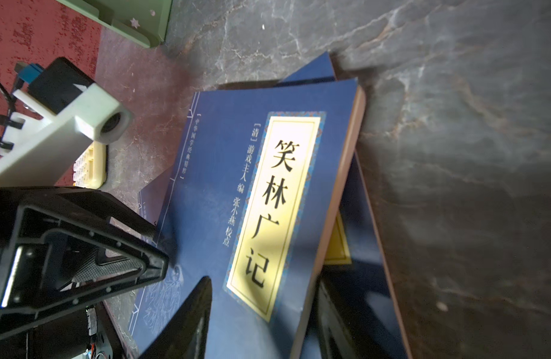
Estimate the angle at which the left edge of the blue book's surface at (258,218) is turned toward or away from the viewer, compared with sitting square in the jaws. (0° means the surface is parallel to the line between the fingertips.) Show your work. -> Normal (right, down, forward): [-0.56, -0.17, -0.81]
Line between the fingertips: [1.00, 0.01, 0.07]
Result: 38 deg away from the viewer
